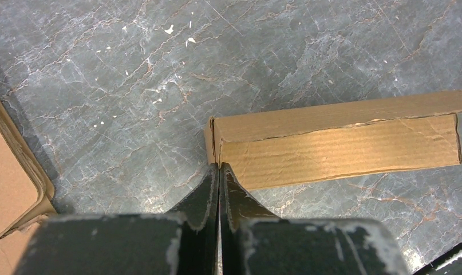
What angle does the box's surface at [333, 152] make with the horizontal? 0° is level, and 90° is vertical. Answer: 11°
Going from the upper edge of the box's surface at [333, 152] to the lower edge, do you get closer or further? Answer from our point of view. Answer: further
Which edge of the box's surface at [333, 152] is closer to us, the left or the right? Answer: left
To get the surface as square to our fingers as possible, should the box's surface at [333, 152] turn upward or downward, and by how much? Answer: turn it 45° down
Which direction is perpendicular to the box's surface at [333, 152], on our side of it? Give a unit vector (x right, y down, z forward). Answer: [0.15, 0.10, -0.98]
